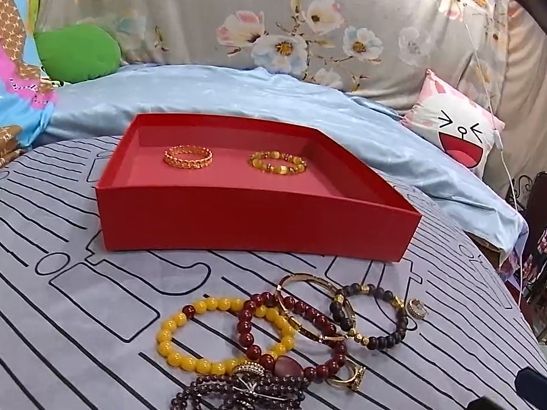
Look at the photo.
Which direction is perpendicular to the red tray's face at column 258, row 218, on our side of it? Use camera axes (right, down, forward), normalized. x=0.24, y=0.50, z=-0.83
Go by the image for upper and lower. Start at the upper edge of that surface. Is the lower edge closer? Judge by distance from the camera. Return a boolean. False
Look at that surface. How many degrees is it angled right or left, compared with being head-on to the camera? 14° right.
